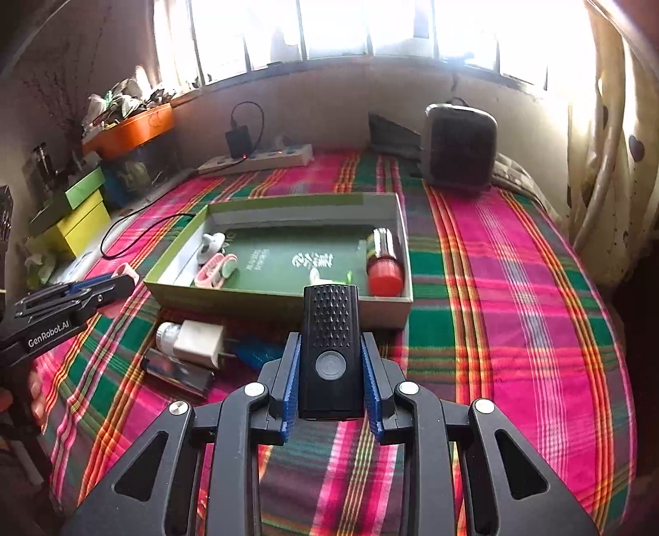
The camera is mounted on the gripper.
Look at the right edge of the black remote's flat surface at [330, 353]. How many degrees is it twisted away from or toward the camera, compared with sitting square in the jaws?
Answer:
away from the camera by 3 degrees
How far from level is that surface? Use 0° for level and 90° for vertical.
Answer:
10 degrees
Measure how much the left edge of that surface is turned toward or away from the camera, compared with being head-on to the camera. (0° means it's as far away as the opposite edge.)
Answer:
toward the camera by 4 degrees
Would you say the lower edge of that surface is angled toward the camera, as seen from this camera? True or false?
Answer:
true
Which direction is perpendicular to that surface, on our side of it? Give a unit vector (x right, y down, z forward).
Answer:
(0.07, -0.67, -0.74)
